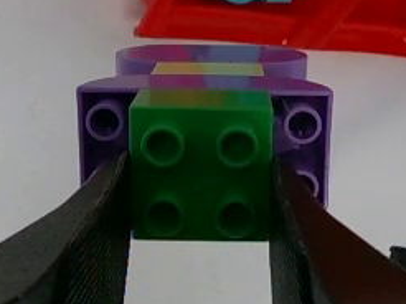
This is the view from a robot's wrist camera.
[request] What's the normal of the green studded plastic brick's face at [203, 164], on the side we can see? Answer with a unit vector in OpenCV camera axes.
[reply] x=-0.06, y=0.24, z=-0.97
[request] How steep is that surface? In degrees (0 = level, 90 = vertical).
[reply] 31 degrees.
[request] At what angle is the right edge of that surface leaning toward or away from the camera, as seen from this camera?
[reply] Toward the camera by 4 degrees.
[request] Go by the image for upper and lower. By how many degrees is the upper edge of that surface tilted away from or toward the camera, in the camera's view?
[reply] Toward the camera by 15 degrees.
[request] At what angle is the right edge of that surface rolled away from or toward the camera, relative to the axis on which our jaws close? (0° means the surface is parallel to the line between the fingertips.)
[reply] Toward the camera by 1 degree.
